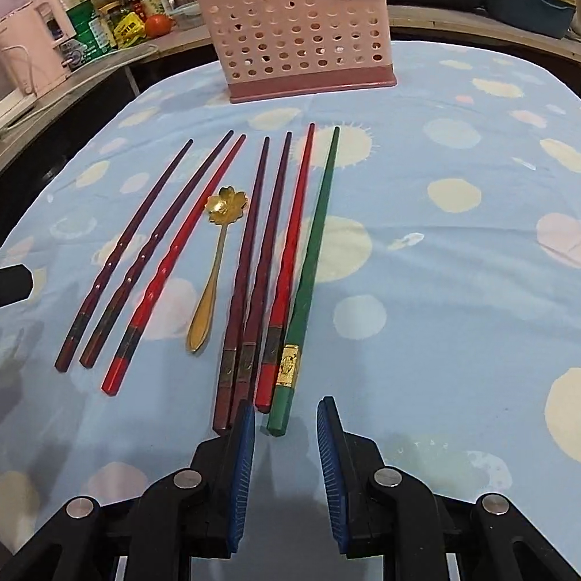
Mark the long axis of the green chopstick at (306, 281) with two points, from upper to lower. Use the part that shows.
(337, 126) and (274, 435)

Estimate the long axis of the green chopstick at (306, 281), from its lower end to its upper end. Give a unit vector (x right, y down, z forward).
(0.19, -0.79, 0.59)

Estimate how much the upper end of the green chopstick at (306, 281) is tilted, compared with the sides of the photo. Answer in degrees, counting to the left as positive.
-12

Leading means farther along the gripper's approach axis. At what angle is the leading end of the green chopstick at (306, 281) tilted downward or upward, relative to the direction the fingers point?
up by 44 degrees

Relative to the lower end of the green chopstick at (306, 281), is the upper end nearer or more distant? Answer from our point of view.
more distant

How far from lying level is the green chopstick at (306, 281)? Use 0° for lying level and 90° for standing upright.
1 degree

